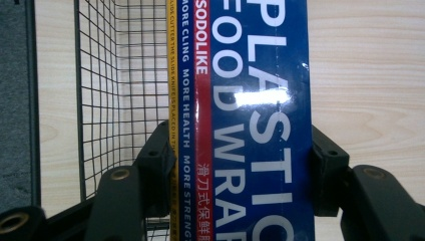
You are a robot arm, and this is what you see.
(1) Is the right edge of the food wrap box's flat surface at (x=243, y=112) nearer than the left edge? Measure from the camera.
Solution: no
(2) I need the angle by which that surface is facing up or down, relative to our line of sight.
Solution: 4° up
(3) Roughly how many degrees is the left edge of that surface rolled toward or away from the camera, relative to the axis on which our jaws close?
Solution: 4° toward
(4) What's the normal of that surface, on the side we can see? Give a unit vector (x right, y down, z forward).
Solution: x=0.08, y=-0.03, z=-1.00
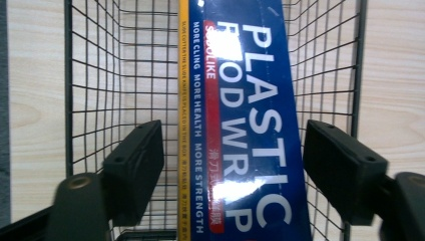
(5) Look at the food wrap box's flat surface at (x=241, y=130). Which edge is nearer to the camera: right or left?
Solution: left
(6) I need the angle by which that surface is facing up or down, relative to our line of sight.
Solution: 12° up
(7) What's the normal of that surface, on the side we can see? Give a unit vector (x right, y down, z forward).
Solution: x=0.15, y=-0.23, z=-0.96
